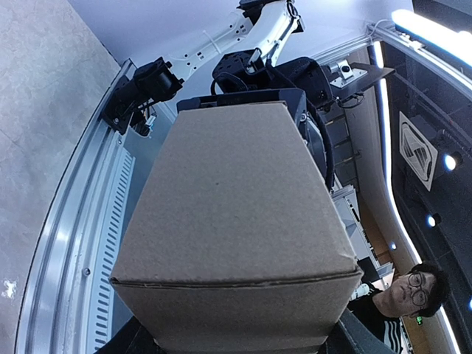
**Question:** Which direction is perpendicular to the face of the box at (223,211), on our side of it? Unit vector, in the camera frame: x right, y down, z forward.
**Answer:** [-0.06, -0.80, -0.60]

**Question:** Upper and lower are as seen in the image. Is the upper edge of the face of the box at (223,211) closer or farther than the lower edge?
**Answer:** farther

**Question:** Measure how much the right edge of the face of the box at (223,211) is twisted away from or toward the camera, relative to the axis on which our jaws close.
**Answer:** toward by 2 degrees

